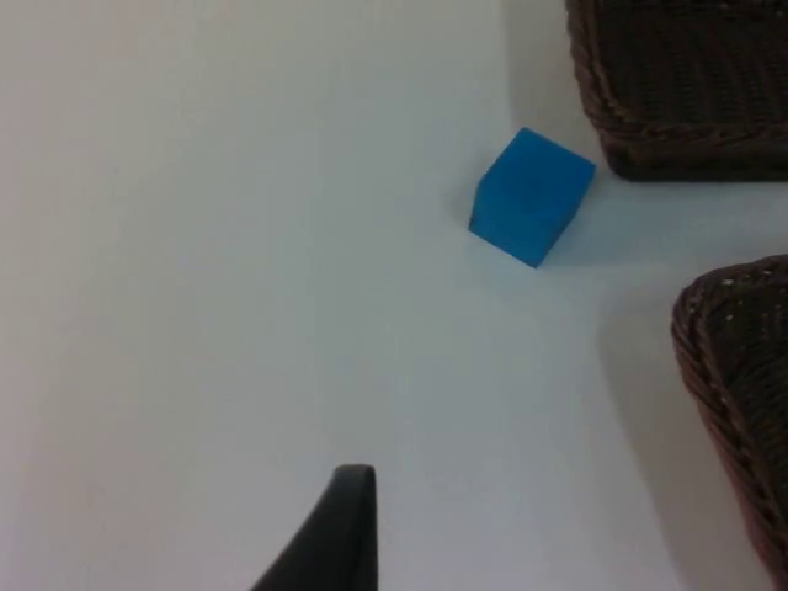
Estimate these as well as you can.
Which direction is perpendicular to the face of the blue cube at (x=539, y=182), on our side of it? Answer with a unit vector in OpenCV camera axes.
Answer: x=0.01, y=-0.43, z=-0.90
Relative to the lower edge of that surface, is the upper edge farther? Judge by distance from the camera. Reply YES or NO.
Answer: YES
